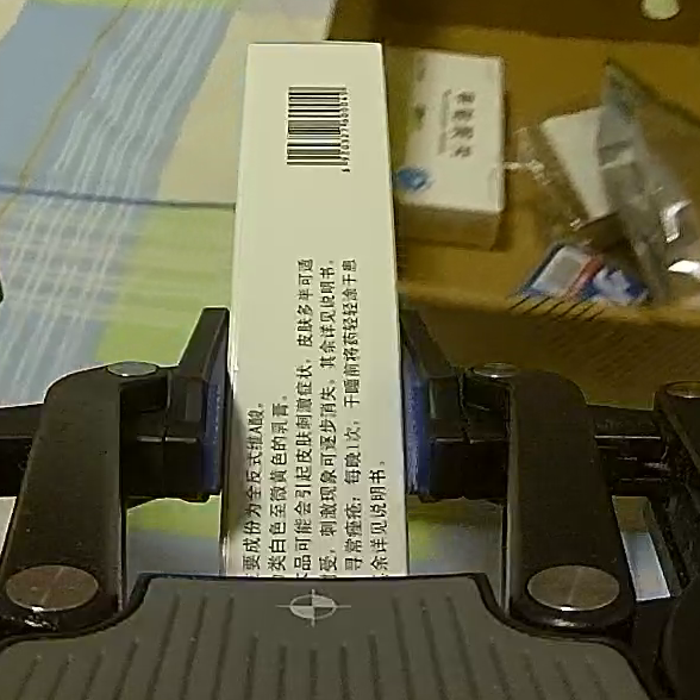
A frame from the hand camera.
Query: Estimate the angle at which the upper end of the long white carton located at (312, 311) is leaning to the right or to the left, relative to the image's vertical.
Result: 0 degrees.
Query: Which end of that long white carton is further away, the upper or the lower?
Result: Upper.
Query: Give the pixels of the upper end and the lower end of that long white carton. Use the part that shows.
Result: (311, 43) and (314, 578)
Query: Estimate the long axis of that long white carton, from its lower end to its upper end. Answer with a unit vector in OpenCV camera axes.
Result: (-0.03, -0.92, 0.39)
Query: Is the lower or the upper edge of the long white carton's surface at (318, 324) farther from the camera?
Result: Upper.
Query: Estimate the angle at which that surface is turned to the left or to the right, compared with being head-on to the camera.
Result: Left by 2 degrees.
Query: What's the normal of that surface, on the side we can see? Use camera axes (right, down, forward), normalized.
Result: (0.00, -0.39, -0.92)
